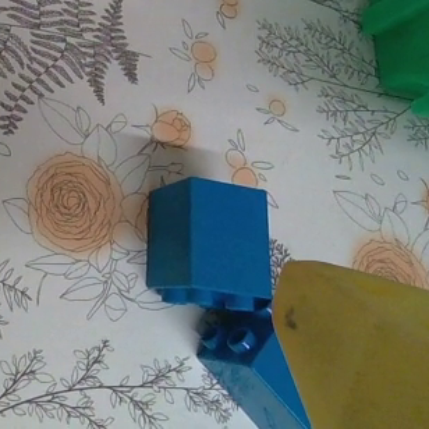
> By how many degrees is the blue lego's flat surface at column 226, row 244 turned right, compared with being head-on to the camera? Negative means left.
34
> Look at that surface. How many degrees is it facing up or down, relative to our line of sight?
8° up
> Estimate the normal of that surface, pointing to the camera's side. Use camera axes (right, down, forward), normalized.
x=0.54, y=-0.16, z=-0.83
